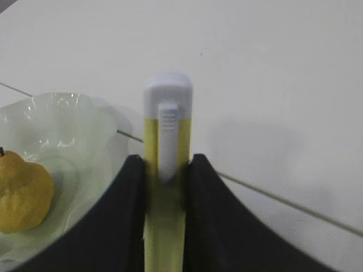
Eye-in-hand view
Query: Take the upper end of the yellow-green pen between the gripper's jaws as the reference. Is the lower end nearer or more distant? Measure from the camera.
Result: more distant
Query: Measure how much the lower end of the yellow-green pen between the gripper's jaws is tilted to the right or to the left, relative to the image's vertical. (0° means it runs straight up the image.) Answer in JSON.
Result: {"direction": "none", "degrees": 0}
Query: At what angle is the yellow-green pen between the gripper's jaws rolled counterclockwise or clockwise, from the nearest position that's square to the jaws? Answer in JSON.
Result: {"direction": "none", "degrees": 0}
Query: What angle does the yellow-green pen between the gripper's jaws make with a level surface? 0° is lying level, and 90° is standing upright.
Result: 59 degrees
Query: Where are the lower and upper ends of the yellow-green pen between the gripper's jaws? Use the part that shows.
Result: column 165, row 271 and column 165, row 73
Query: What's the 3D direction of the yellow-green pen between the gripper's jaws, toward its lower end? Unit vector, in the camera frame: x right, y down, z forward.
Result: (-0.01, 0.90, 0.43)
